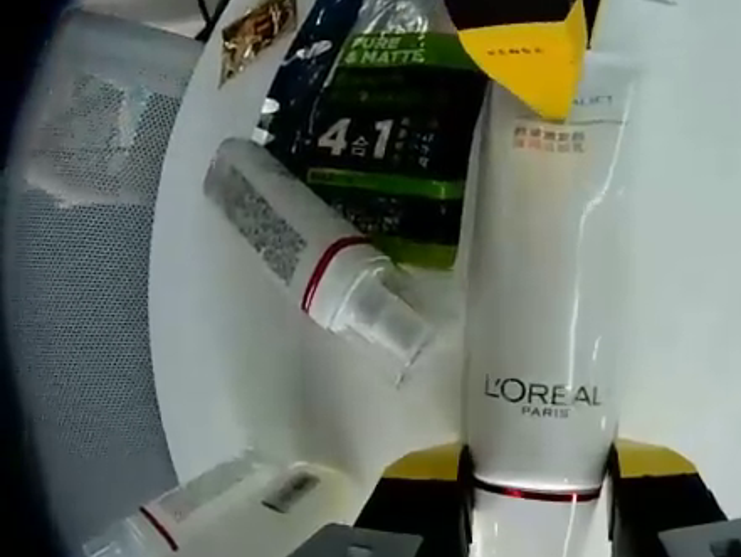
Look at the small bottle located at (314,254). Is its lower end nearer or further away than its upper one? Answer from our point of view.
Nearer.
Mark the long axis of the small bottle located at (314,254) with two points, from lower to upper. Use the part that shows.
(418,359) and (226,140)
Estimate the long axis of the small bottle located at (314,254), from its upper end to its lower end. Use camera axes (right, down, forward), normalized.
(0.69, 0.66, -0.29)
